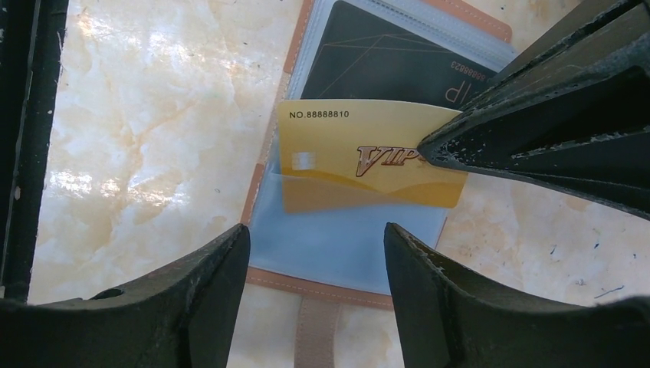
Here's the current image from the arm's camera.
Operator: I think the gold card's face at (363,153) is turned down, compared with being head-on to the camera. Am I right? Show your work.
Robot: Normal (right, down, forward): x=0.07, y=0.50, z=-0.86
Result: yep
